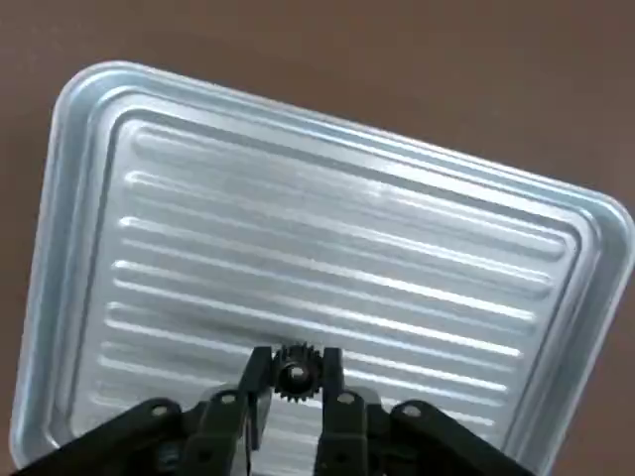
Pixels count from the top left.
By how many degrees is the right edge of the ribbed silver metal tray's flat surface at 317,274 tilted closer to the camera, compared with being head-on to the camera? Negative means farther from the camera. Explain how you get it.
Normal (right, down, forward): [0.06, 0.18, -0.98]
Result: -4
